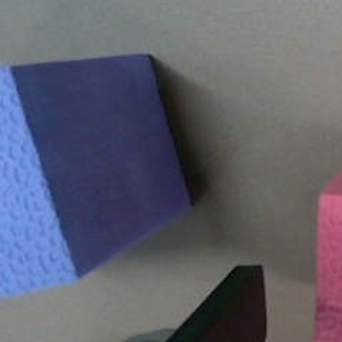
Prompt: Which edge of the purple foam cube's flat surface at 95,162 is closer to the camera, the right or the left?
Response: left

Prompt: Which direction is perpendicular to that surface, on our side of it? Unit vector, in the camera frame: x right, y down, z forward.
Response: [0.80, -0.18, -0.57]

